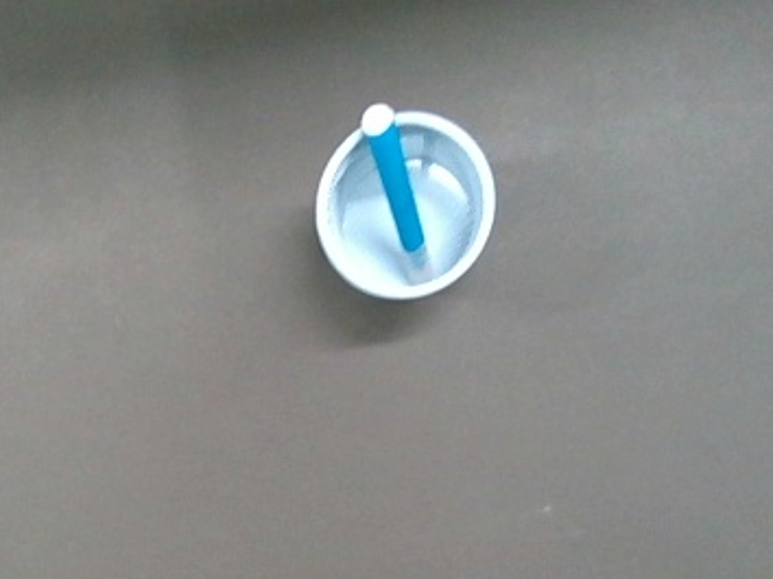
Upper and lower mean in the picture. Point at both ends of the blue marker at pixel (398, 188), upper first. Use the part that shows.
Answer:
(373, 105) and (421, 267)
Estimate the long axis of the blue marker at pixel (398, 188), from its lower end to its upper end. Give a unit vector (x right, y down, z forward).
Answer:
[-0.22, -0.57, -0.79]
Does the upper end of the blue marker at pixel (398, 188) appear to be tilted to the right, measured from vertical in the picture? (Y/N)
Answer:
N
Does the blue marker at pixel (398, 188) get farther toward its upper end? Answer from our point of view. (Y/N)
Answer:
N
